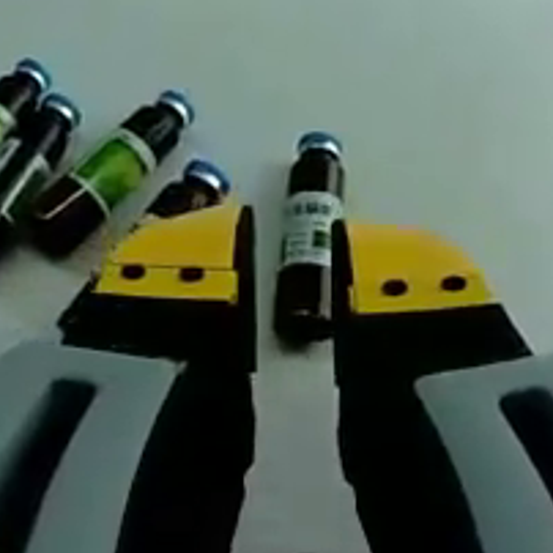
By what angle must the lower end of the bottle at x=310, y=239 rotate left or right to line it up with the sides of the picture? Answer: turn it right by 6°
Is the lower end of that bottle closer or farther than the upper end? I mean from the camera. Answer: closer
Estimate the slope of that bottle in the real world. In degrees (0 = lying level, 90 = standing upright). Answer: 2°
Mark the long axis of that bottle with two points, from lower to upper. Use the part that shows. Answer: x=298, y=344 and x=321, y=132
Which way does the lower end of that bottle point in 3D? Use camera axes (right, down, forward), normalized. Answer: [-0.13, 0.91, -0.40]
